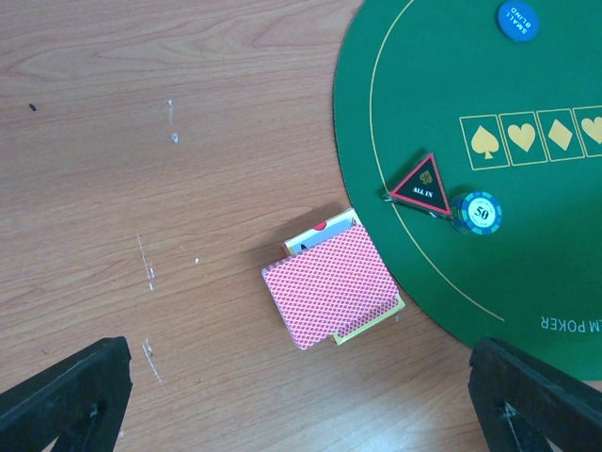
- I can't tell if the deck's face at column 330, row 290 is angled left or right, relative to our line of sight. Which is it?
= Right.
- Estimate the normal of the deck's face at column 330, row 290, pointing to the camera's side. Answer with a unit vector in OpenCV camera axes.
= (0.21, -0.17, -0.96)
